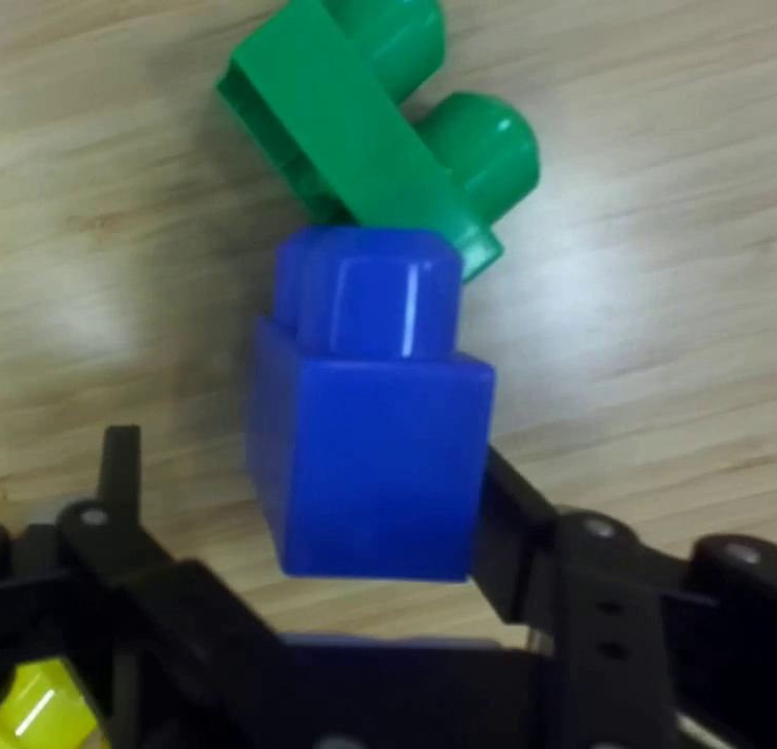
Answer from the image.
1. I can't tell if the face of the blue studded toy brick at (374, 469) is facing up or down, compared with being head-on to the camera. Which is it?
down
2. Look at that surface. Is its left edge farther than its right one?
no
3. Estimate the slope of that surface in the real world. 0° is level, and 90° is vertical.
1 degree
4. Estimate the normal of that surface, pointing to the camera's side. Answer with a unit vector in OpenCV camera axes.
(0.26, 0.24, -0.94)
